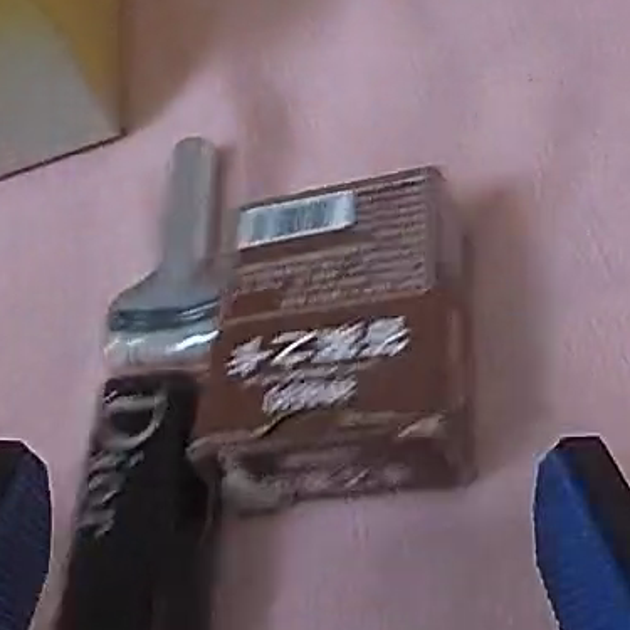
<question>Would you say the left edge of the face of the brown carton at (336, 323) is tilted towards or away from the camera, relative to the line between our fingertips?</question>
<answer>away from the camera</answer>
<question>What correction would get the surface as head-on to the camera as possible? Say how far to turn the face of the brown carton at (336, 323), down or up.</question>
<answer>turn it down by 38 degrees</answer>
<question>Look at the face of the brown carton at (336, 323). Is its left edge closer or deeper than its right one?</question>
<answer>deeper</answer>
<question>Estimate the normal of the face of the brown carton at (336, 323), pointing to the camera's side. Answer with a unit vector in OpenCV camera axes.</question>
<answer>[-0.28, -0.61, -0.74]</answer>
